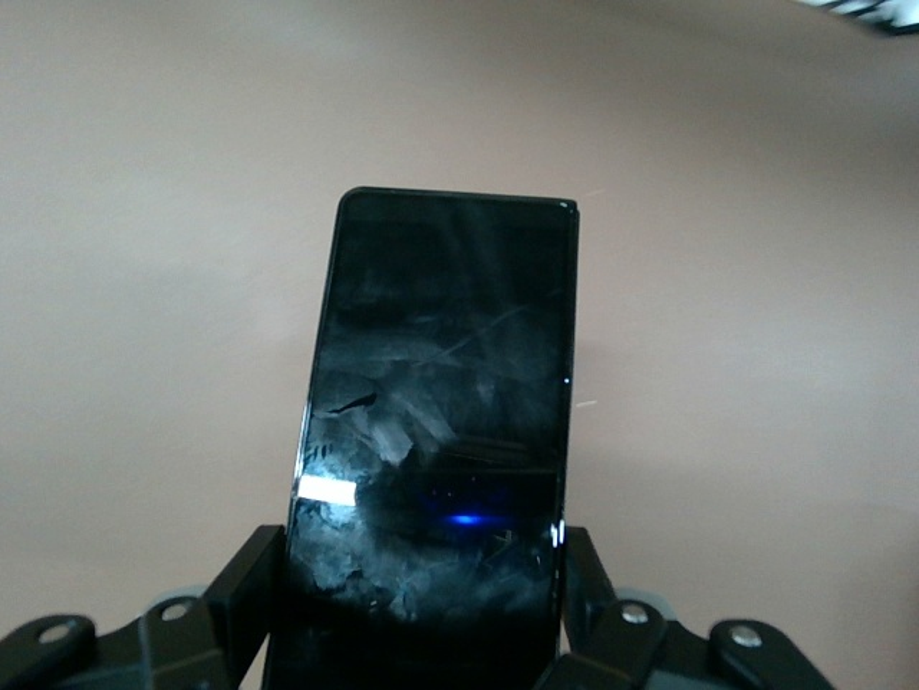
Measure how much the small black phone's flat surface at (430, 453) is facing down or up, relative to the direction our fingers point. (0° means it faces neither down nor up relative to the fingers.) 21 degrees up
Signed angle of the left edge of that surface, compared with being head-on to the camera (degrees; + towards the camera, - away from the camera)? -5
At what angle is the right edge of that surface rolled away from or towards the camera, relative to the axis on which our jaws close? 2 degrees towards
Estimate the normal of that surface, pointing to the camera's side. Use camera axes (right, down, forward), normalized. (-0.04, -0.25, -0.97)
